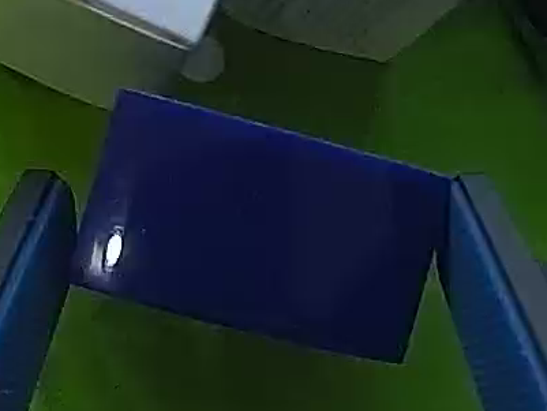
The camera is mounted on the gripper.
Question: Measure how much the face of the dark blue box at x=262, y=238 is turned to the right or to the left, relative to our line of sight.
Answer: to the right by 8 deg

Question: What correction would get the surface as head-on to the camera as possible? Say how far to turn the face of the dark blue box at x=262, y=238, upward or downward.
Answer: turn it upward by 8 deg

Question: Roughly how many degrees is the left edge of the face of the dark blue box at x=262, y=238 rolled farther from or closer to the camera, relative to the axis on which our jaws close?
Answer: closer to the camera by 6 deg

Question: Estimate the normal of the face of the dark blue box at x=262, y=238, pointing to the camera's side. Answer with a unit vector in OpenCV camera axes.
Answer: [0.15, 0.10, -0.98]

